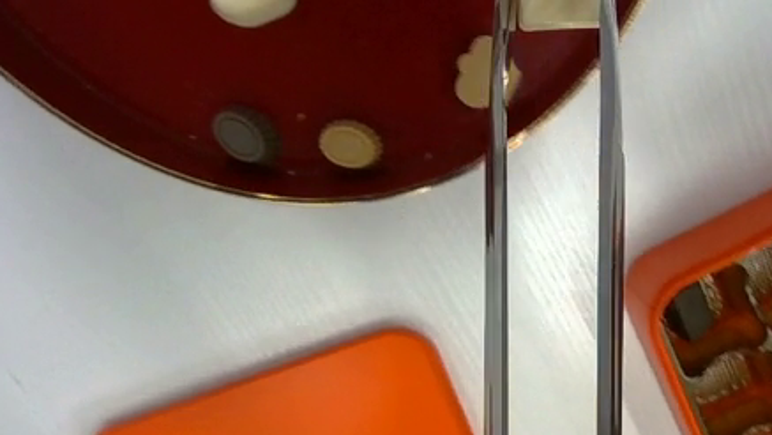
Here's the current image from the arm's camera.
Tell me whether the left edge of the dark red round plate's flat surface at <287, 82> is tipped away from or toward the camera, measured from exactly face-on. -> Away from the camera
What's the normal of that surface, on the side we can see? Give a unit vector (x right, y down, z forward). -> [-0.11, 0.12, -0.99]
